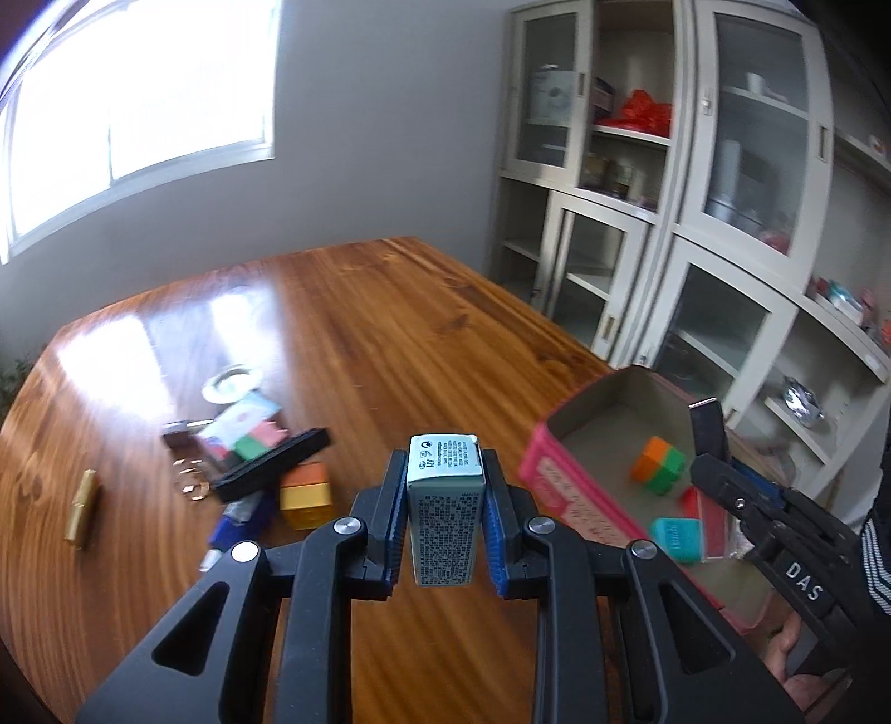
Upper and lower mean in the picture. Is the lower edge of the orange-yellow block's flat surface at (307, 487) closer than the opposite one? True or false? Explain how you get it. Normal (right, down, forward): [0.08, -0.80, -0.59]
Result: true
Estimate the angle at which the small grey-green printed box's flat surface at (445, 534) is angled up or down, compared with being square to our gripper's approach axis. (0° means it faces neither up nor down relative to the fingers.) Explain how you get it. Normal (right, down, forward): [0.04, 0.39, -0.92]
Fingers: [-0.03, -0.24, 0.97]
Result: down by 9 deg
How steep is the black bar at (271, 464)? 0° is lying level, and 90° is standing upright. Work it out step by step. Ends: left (215, 499); right (328, 430)
Axis, right to left (right, down, forward): [-0.59, 0.36, -0.72]
Up: [0.08, -0.81, -0.58]
Result: 5 deg
